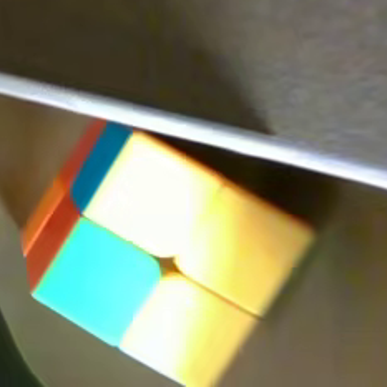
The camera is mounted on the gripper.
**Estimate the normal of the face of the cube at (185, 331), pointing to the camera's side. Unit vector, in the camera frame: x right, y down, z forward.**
(0.31, 0.24, -0.92)

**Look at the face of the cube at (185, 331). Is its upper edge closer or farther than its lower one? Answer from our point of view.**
Closer

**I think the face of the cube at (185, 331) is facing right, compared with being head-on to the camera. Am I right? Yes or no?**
Yes

